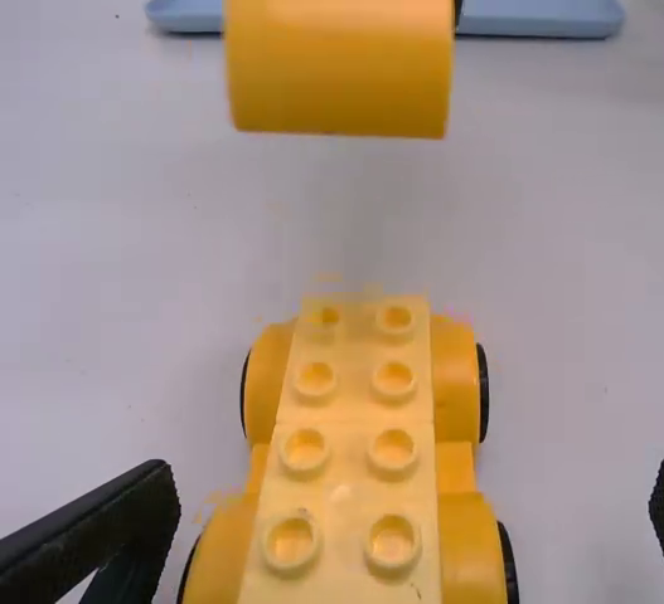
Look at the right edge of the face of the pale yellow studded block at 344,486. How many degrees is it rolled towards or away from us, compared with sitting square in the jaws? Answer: away by 2 deg
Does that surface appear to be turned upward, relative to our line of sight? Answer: yes
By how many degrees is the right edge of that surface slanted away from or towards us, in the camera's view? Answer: towards by 5 deg
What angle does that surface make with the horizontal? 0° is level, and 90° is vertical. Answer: 1 deg
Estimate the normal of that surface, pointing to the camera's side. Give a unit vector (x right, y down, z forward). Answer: (-0.09, -0.72, -0.69)
